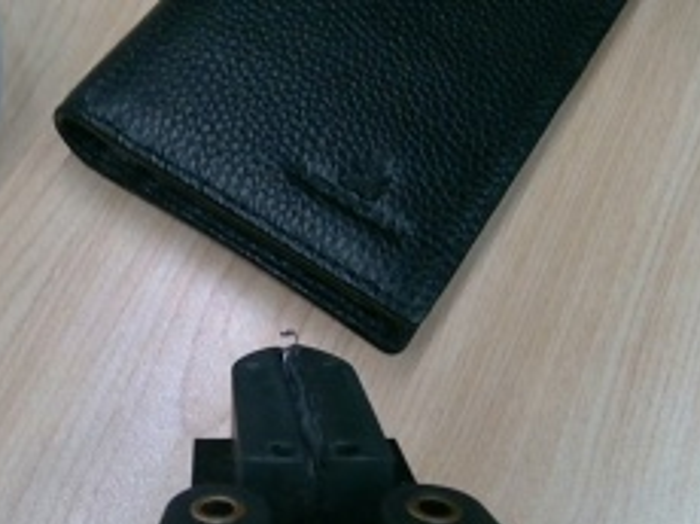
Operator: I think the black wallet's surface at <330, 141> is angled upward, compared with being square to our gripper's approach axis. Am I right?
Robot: yes
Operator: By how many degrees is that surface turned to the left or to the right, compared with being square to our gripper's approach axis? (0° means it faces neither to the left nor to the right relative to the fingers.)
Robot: 3° to the right
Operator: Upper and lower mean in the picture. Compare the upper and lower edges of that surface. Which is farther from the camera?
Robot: the upper edge
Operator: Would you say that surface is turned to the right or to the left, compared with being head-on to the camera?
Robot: to the right
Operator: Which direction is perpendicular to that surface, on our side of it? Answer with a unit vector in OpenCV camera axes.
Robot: [0.22, -0.47, -0.86]
